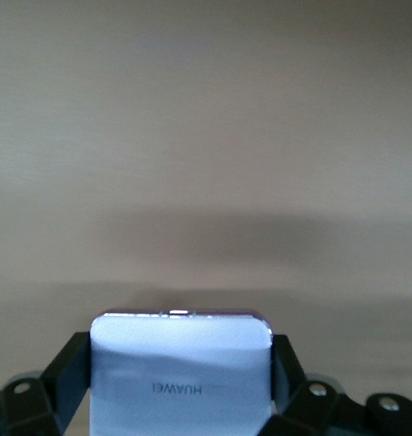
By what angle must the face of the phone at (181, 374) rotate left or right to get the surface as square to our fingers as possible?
Turn it 1 degree right.

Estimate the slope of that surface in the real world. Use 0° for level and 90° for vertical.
12 degrees.

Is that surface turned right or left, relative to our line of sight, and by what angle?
5 degrees left.

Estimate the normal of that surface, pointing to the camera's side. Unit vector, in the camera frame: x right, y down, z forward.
x=-0.02, y=-0.07, z=-1.00

